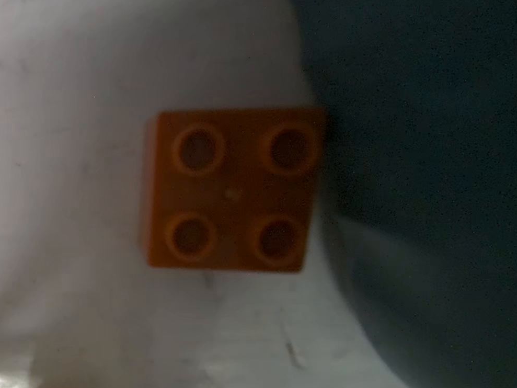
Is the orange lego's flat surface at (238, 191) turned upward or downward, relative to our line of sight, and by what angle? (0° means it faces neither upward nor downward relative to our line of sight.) down by 3 degrees
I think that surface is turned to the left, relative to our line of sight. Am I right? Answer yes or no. no
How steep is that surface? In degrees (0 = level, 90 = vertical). 2 degrees
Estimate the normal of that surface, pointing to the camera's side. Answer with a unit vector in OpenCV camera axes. (0.35, 0.06, -0.93)
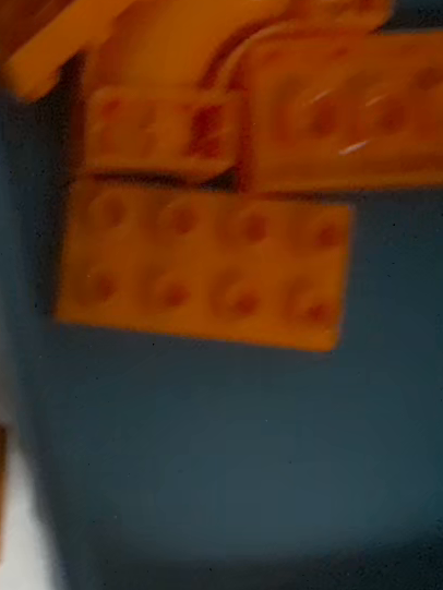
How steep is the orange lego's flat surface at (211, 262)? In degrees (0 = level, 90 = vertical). 2 degrees
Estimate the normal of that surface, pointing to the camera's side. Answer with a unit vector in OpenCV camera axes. (0.44, -0.09, -0.90)
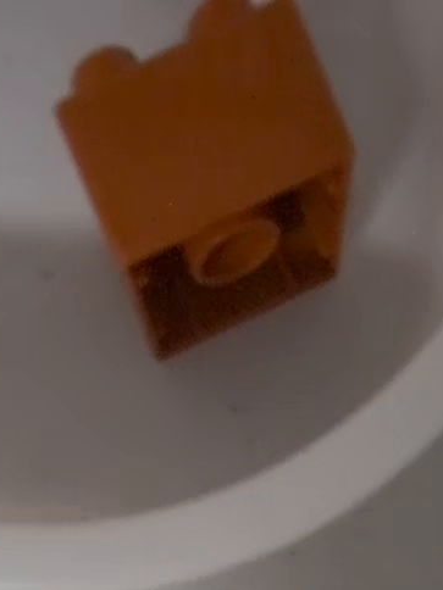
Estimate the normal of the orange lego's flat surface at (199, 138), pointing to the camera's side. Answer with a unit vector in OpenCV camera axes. (-0.08, -0.35, -0.93)
